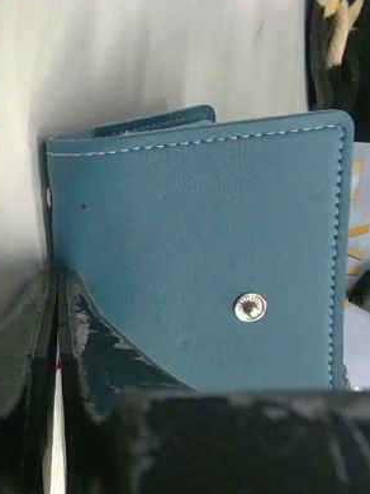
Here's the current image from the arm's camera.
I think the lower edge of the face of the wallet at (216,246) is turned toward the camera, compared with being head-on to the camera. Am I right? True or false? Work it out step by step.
Normal (right, down, forward): (0.15, 0.32, -0.94)
Result: False
